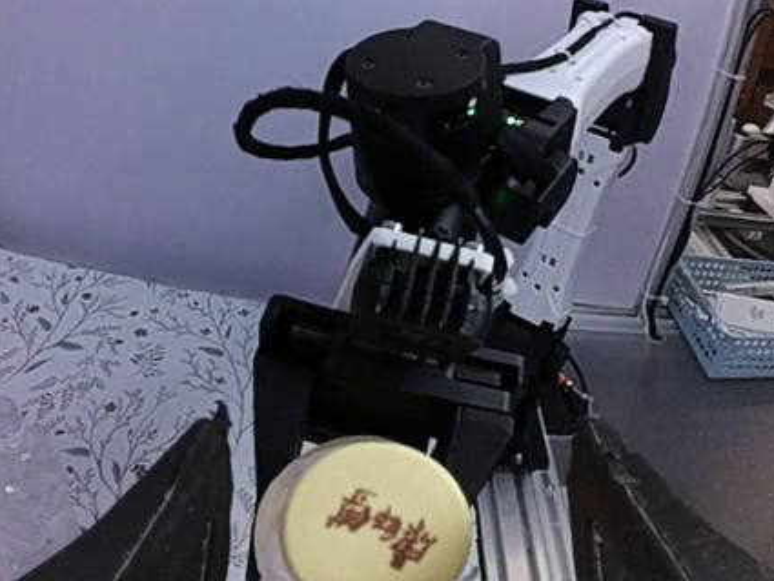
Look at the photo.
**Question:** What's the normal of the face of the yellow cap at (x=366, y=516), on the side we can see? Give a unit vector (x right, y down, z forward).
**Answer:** [0.07, -0.39, -0.92]

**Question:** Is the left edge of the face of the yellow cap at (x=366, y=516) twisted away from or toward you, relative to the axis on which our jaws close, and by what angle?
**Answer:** 6° toward

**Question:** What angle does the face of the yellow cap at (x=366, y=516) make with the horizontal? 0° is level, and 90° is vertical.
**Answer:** 31°

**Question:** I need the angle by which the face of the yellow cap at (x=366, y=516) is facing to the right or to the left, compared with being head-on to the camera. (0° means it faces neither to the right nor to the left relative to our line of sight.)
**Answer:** 2° right

